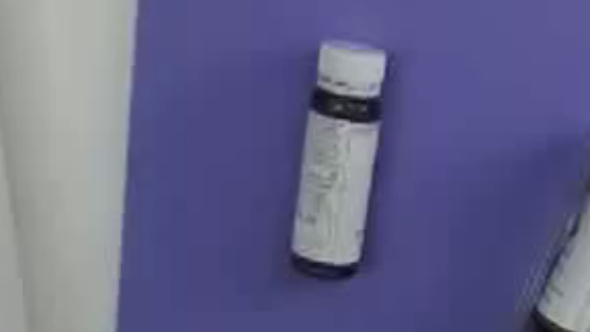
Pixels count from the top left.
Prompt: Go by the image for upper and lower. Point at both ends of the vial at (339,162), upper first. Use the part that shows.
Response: (354,43) and (325,278)

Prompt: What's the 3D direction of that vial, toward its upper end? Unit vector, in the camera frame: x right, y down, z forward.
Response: (0.12, -0.96, -0.26)

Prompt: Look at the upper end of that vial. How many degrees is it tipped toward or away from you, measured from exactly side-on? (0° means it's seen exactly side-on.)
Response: 15° toward

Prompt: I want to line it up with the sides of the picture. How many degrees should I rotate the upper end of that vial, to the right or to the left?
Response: turn it 7° left

